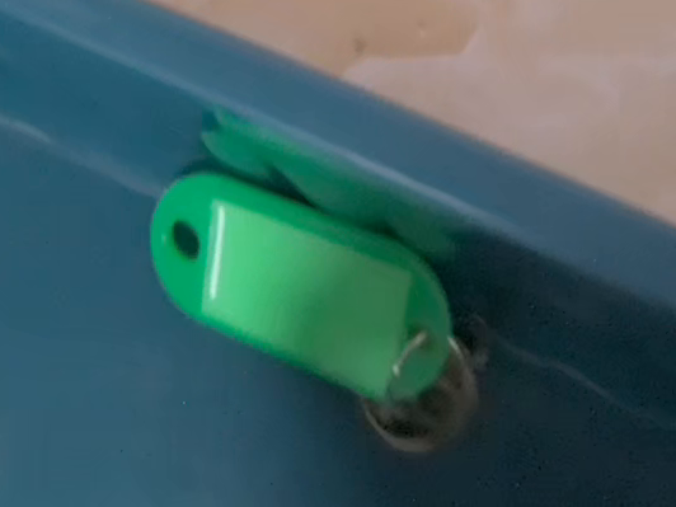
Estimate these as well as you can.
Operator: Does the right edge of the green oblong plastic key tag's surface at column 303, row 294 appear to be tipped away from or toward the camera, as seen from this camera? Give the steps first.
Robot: Normal (right, down, forward): (-0.33, 0.30, -0.90)
Result: toward
